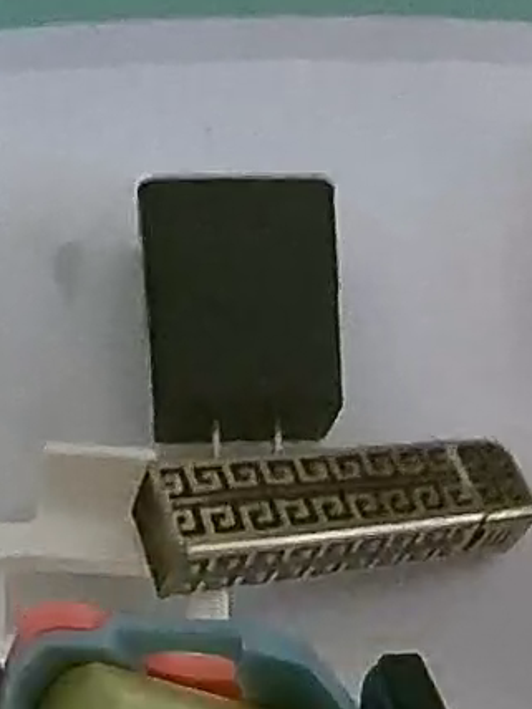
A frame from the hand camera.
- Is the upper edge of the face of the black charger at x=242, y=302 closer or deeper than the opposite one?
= Deeper.
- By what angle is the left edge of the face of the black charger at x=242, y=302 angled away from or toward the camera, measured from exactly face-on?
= 7° toward the camera.
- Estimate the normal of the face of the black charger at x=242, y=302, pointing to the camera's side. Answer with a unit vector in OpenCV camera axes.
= (0.13, -0.32, -0.94)
